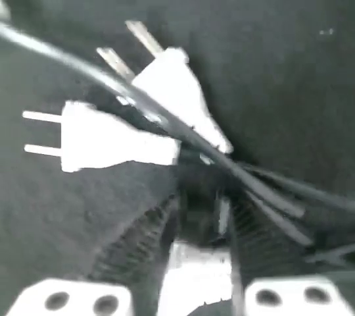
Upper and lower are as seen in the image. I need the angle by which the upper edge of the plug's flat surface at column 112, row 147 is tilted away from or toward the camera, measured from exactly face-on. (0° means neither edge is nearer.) 26 degrees toward.
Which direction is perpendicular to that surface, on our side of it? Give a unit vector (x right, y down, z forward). [-0.04, 0.46, -0.89]
